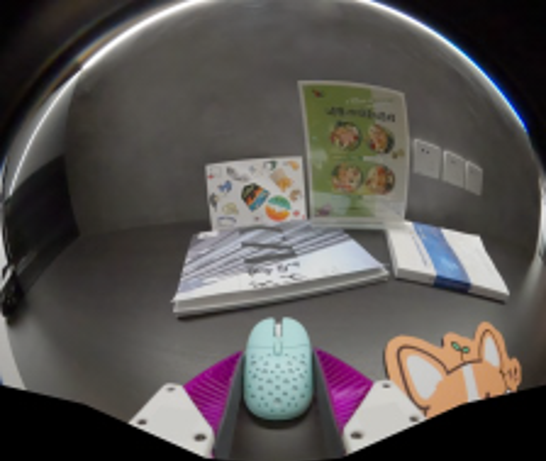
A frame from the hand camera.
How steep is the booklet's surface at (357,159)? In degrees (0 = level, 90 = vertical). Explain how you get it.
Normal (right, down, forward): x=-0.12, y=0.39, z=-0.91
Up: x=-0.05, y=-0.91, z=-0.40
Result: 89 deg

